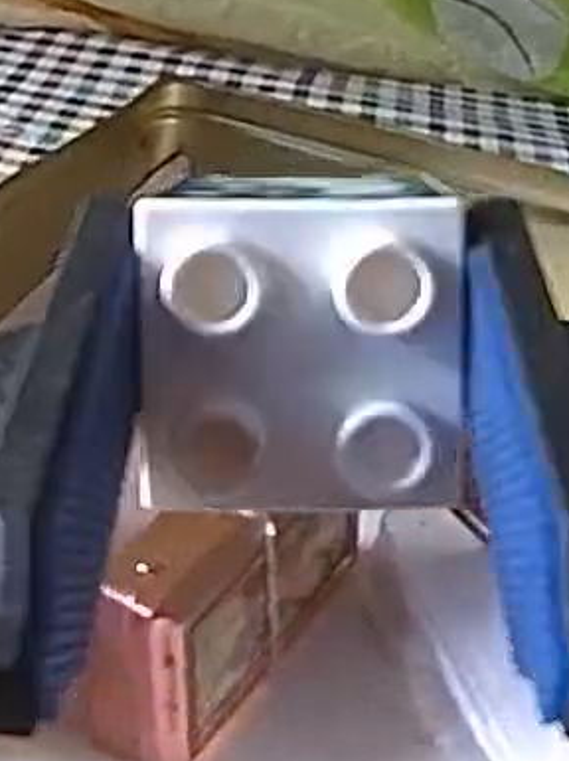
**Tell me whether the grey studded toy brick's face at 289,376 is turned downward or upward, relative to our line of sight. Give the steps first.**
Normal (right, down, forward): x=-0.07, y=0.30, z=-0.95
Result: downward

